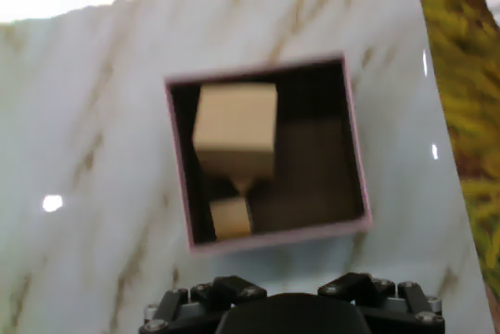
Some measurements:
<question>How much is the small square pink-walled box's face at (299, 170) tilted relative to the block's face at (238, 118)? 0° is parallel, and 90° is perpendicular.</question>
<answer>21°</answer>
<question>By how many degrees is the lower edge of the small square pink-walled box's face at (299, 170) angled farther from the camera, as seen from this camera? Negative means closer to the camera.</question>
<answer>0</answer>
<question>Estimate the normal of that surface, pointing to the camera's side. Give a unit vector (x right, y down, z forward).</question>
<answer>(-0.08, -0.01, -1.00)</answer>
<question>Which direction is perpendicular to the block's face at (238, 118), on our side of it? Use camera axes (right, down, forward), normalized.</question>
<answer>(-0.10, -0.36, -0.93)</answer>
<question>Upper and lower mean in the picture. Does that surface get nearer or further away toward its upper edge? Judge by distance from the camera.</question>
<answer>further away</answer>
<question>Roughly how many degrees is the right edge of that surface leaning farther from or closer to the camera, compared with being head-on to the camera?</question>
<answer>8° closer to the camera</answer>
